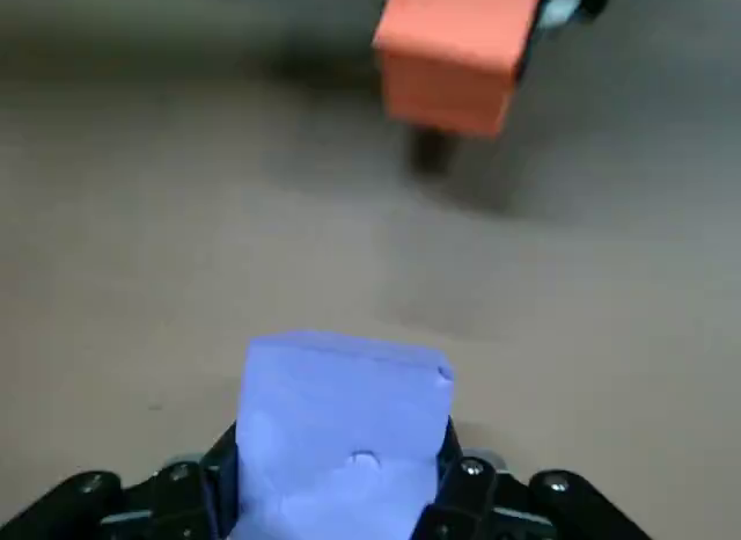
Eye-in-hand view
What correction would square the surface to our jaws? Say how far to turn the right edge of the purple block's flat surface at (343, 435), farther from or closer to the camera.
Turn it 5 degrees farther from the camera
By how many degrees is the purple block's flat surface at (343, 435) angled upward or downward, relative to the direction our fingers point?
14 degrees up
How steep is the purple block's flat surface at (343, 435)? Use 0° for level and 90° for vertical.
4 degrees
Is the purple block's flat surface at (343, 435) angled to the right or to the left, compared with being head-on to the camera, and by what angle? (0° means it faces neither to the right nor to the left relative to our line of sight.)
9 degrees left
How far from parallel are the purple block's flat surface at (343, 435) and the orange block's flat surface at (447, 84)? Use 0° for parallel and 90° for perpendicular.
75 degrees
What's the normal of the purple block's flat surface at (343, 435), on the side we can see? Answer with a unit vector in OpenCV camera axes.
[-0.10, -0.11, -0.99]
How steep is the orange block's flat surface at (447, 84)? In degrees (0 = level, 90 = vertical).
75 degrees
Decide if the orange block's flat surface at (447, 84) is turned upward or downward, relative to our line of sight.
Down
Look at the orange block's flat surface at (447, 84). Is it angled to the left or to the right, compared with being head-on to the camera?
Left
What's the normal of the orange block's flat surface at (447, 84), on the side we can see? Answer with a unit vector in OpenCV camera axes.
[-0.34, 0.88, -0.33]
